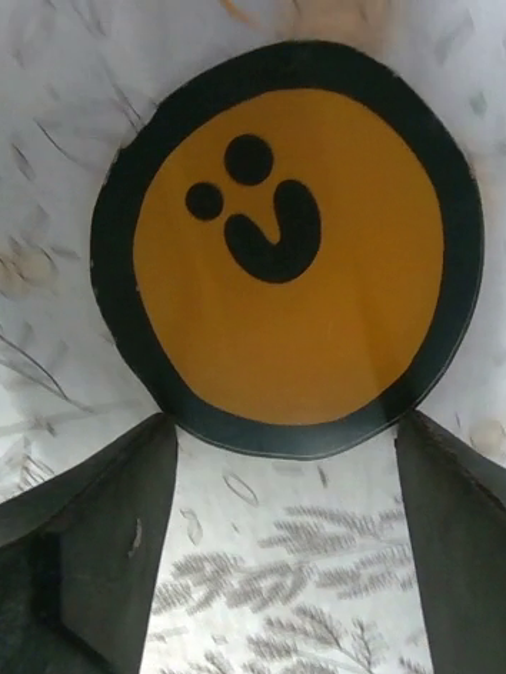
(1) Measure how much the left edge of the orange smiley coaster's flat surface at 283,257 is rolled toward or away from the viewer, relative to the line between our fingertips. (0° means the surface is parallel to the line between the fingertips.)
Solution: Toward by 1°.
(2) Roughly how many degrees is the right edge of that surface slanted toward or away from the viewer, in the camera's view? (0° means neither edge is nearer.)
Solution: 0°.
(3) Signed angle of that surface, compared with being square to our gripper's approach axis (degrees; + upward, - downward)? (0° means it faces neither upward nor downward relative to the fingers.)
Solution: 25
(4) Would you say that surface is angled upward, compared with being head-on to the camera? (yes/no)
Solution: No.
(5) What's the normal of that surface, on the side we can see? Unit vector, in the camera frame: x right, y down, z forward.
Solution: (-0.04, 0.41, -0.91)
